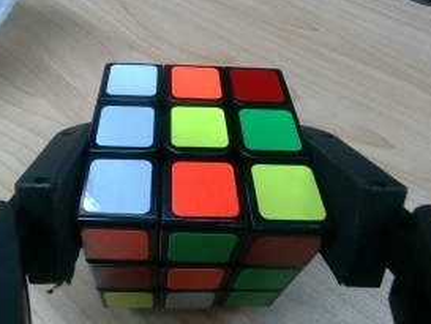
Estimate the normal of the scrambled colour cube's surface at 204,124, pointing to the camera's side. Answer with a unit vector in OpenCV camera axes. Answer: [0.17, -0.57, -0.80]
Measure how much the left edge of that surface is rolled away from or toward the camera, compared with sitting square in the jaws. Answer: 2 degrees toward.
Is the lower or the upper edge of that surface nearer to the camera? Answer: Lower.
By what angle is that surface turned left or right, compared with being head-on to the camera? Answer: 11 degrees right.
